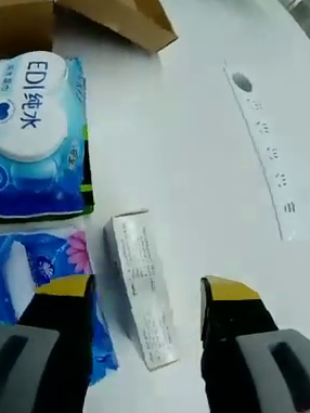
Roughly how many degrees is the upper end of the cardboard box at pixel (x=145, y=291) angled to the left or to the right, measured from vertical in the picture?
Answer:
16° left
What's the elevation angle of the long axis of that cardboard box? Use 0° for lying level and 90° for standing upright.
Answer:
0°
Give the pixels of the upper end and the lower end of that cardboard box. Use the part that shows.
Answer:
(x=124, y=213) and (x=168, y=366)
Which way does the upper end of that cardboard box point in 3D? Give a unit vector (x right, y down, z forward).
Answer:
[-0.25, -0.96, 0.09]
